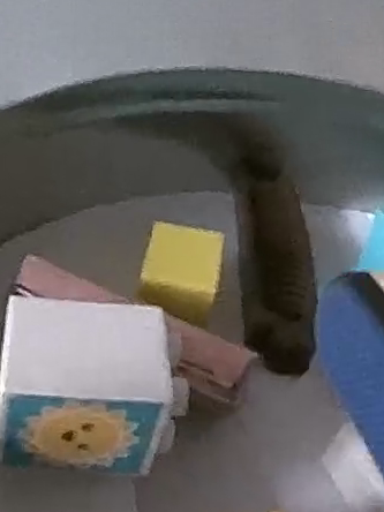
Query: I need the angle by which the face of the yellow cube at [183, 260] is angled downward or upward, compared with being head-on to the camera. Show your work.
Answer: Normal (right, down, forward): [0.13, -0.68, -0.72]
Result: 43° upward
